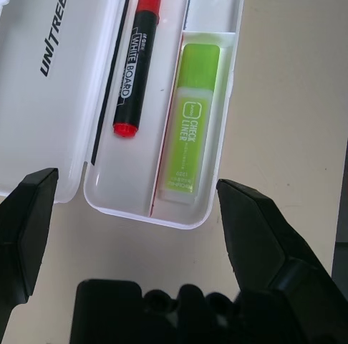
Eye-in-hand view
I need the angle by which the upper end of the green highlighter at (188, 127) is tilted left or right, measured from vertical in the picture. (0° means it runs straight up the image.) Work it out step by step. Ends: upper (200, 44); lower (177, 202)
Result: 8 degrees right
